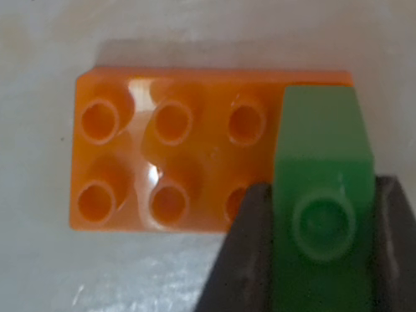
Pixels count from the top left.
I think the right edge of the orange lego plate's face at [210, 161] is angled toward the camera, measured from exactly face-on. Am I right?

yes

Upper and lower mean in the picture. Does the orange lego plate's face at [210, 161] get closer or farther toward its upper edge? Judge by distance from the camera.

closer

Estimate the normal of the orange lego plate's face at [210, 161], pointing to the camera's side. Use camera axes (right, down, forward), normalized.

x=-0.21, y=0.26, z=-0.94

